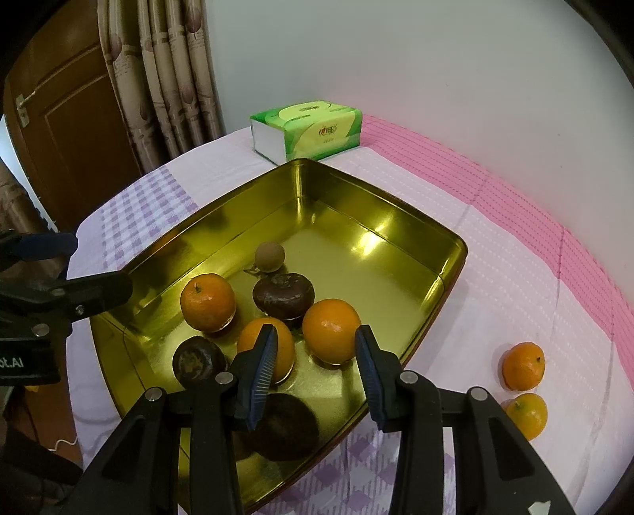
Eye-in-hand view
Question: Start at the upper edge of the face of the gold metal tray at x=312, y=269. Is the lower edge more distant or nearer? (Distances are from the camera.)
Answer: nearer

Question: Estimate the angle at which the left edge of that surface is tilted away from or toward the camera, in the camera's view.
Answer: away by 2°

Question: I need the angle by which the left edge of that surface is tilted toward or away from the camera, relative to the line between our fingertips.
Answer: away by 1°

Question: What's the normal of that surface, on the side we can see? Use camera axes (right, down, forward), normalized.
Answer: (-0.01, -0.62, -0.78)

